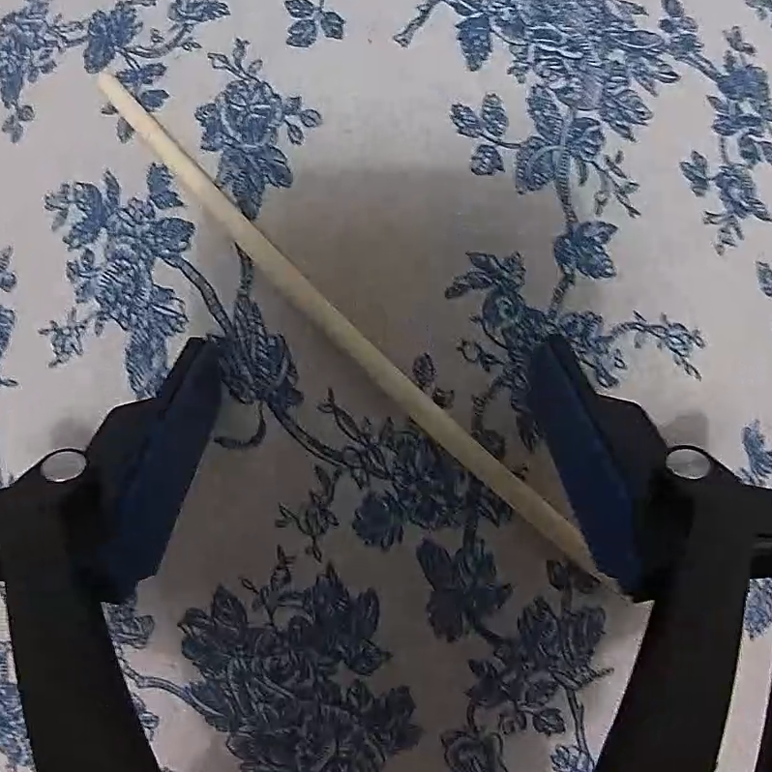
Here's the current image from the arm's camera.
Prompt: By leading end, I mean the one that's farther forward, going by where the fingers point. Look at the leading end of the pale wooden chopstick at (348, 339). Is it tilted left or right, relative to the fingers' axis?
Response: left

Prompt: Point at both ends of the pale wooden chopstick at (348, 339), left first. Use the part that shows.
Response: (100, 74) and (617, 579)

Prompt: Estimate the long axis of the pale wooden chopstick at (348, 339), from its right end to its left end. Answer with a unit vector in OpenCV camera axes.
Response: (-0.72, -0.70, 0.03)

